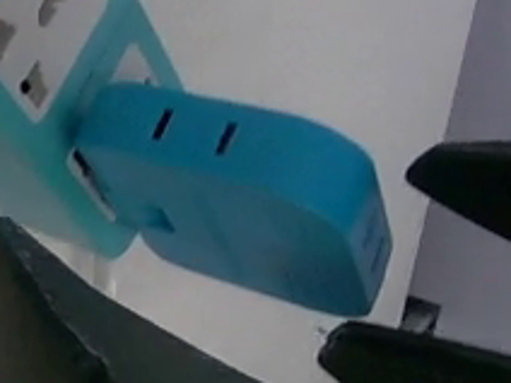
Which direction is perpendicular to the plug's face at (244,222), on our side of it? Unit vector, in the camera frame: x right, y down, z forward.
(-0.33, 0.86, -0.38)
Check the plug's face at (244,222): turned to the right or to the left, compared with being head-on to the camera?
Left
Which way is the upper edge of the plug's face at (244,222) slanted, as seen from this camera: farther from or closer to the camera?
Closer
